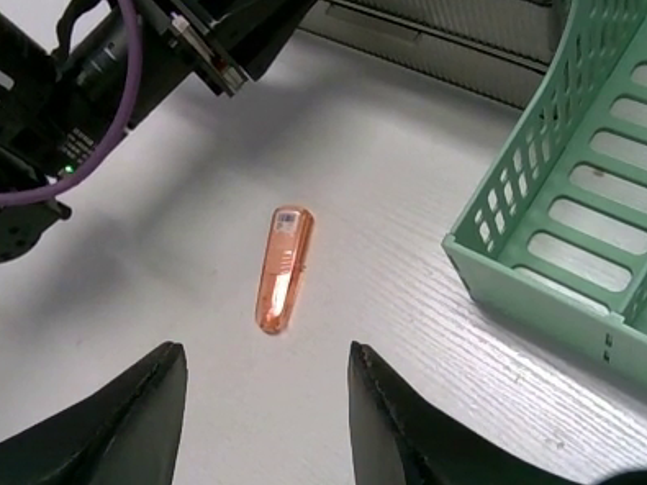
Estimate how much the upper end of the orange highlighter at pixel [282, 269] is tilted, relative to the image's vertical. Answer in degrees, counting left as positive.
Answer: -12
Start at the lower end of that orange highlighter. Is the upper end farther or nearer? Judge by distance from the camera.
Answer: Farther
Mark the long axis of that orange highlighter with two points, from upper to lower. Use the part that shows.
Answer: [295, 205] and [269, 333]
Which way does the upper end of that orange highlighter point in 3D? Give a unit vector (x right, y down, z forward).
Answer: x=0.19, y=-0.96, z=0.21
